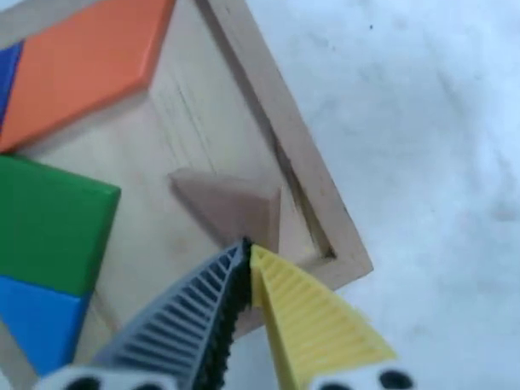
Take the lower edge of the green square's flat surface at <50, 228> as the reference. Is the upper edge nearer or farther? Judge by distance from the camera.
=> Nearer.
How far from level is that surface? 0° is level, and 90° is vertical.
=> 1 degree.
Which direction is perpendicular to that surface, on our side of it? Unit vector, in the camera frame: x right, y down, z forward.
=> [0.03, 0.15, -0.99]
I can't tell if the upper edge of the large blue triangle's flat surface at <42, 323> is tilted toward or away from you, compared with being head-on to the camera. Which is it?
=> Toward me.
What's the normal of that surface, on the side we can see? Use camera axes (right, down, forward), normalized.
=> [0.00, 0.17, -0.98]
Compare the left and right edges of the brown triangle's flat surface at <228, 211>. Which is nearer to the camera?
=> The right edge.
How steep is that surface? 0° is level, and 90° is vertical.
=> 18 degrees.
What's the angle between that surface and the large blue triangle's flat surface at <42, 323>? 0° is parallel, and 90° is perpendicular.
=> 16 degrees.
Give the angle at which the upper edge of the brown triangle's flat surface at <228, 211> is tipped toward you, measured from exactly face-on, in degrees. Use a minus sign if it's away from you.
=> 22
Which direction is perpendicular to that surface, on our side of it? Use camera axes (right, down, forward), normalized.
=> [-0.24, 0.31, -0.92]
